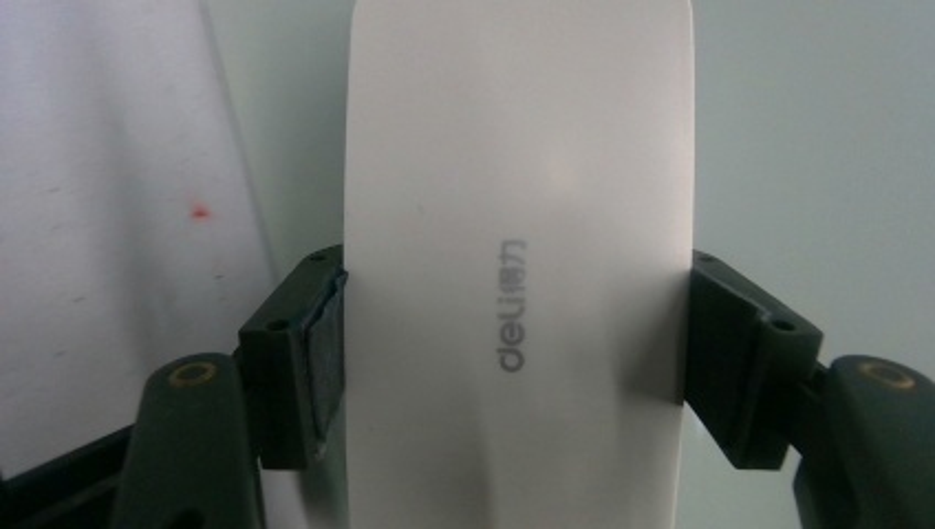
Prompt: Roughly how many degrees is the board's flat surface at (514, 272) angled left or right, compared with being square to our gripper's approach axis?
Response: left by 2°

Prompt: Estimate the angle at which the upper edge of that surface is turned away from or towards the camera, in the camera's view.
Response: towards the camera by 3°

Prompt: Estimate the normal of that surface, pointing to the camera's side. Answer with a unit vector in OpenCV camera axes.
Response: x=-0.02, y=0.03, z=-1.00

